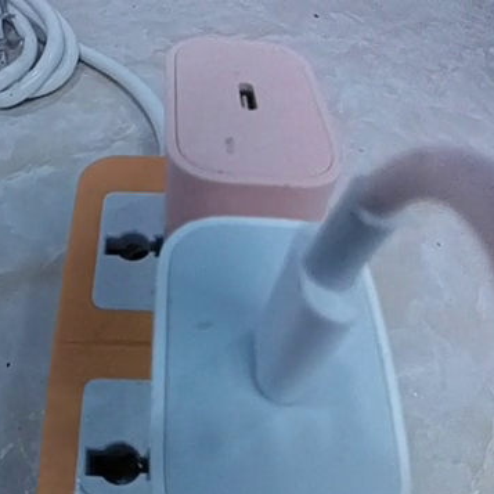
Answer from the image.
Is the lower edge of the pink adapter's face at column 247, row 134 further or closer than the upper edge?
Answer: Closer.
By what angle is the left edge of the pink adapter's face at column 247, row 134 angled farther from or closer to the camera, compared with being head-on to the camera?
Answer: 9° closer.
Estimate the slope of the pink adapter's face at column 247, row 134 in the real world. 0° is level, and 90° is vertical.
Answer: 2°.
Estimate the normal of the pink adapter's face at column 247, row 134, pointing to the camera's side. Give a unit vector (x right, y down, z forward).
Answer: x=0.12, y=-0.59, z=-0.80
